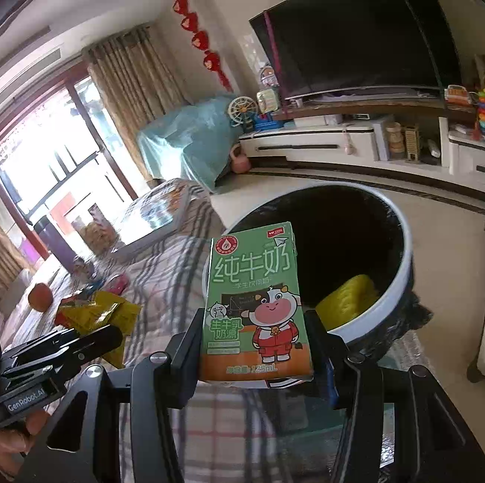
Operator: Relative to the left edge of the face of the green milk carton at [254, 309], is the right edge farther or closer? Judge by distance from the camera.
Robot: closer
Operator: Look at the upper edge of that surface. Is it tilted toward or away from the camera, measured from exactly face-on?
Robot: away
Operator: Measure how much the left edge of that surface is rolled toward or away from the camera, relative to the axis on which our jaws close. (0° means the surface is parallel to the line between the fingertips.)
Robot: 15° away
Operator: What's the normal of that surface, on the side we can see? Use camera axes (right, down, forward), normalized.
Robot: (-0.30, -0.66, -0.69)
